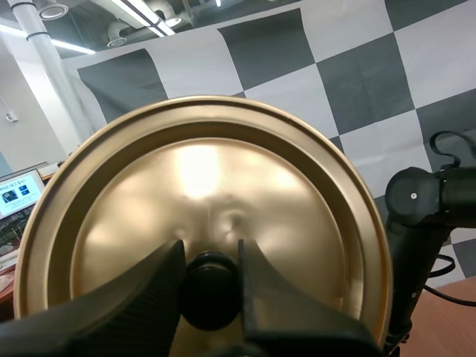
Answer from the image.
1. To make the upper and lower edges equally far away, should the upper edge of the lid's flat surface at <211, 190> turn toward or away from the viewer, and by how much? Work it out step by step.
Normal (right, down, forward): [0.04, -0.12, -0.99]
Result: Turn it toward the viewer by 5°.
